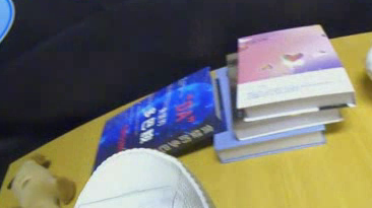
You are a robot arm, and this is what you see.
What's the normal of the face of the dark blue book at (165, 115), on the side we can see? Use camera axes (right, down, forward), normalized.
[-0.57, -0.67, -0.48]
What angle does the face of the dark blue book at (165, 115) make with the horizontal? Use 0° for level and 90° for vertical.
7 deg.
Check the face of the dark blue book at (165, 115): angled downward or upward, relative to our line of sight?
Upward.
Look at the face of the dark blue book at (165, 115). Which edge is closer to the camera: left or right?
The right edge.
